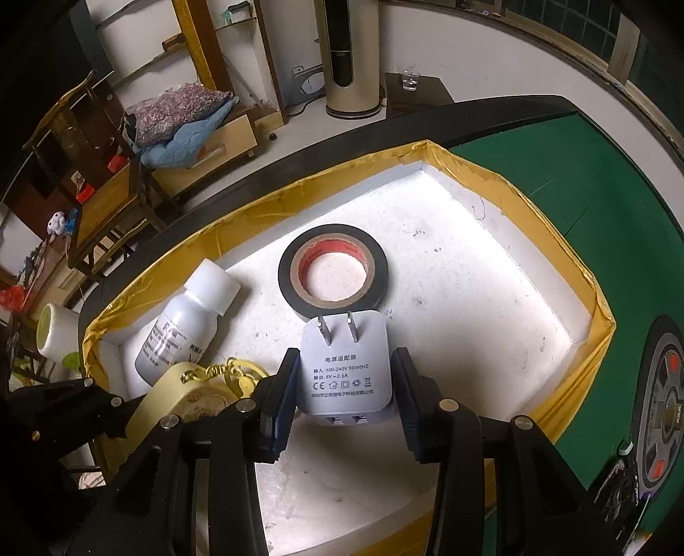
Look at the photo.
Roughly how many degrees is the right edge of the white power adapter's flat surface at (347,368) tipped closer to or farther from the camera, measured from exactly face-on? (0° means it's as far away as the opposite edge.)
8 degrees closer to the camera.
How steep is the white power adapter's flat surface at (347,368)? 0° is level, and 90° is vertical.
12 degrees.
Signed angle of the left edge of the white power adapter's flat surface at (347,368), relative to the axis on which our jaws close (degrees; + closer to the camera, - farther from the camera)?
-8
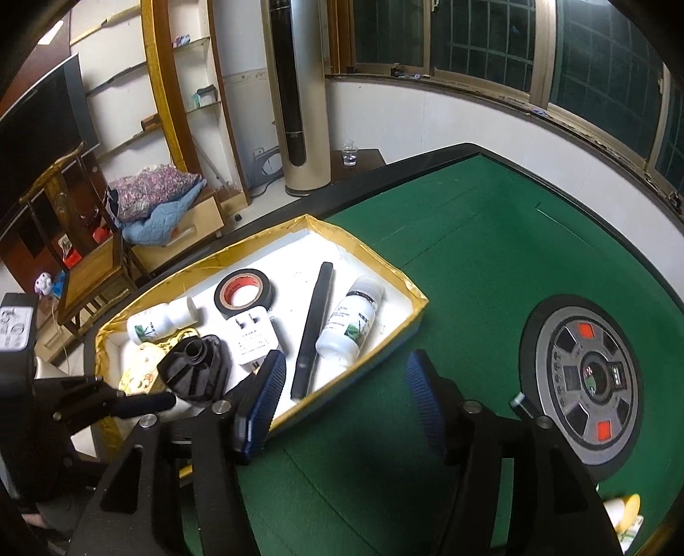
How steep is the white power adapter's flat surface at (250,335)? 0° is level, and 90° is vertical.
1 degree.
